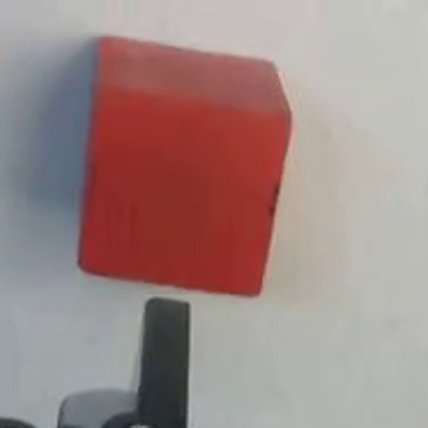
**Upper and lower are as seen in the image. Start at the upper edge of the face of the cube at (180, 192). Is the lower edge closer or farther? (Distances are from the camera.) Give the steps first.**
Normal (right, down, forward): [0.05, 0.33, -0.94]
Result: Farther.

